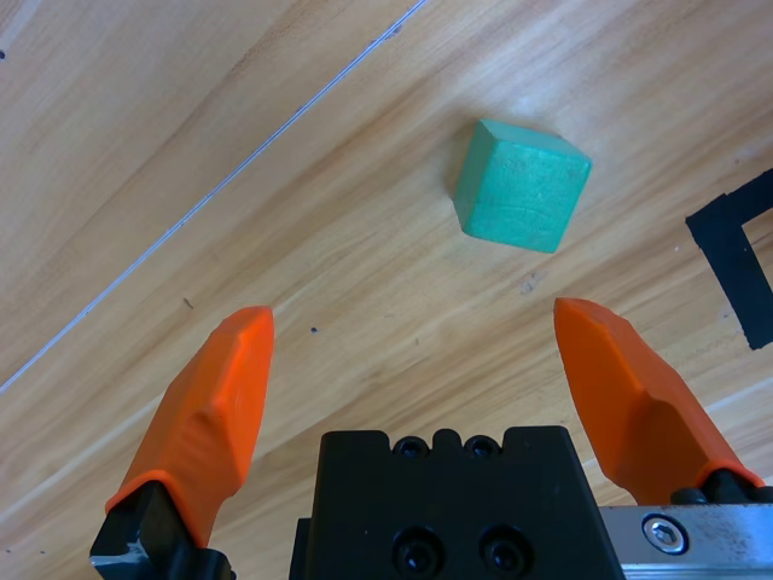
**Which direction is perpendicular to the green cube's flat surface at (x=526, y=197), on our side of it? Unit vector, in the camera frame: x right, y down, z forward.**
(-0.02, 0.48, -0.88)

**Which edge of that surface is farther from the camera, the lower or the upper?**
lower

